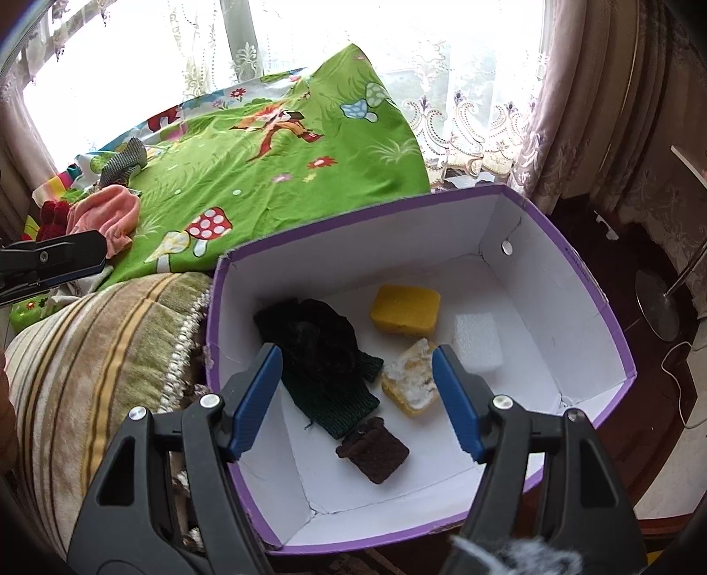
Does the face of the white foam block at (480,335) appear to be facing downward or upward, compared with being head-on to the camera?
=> upward
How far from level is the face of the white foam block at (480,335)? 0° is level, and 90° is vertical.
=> 5 degrees
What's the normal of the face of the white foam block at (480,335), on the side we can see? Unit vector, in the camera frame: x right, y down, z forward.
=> x=-0.11, y=-0.48, z=-0.87
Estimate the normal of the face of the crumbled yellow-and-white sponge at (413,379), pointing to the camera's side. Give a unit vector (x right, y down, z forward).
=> x=-0.12, y=-0.60, z=-0.79
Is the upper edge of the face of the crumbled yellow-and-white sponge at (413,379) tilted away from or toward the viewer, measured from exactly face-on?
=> away from the viewer
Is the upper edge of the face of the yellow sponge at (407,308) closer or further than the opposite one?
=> further
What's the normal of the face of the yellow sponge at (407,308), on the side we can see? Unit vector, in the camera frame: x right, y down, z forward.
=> x=-0.25, y=-0.59, z=-0.77
